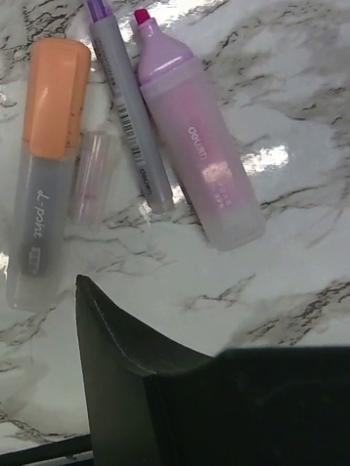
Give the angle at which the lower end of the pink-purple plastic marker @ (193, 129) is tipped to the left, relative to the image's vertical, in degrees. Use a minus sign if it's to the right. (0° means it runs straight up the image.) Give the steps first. Ends: lower (241, 245); upper (142, 7)
Result: -23
